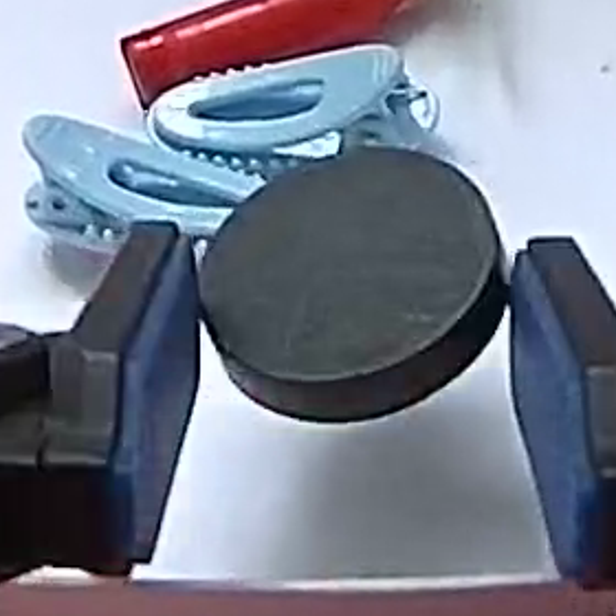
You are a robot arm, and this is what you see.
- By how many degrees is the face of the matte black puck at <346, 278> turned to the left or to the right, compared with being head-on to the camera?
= To the left by 12 degrees.
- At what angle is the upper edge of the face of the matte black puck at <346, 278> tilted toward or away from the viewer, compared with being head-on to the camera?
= Away from the viewer by 40 degrees.
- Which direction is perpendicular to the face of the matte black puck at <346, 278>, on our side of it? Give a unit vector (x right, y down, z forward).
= [-0.18, -0.62, -0.77]
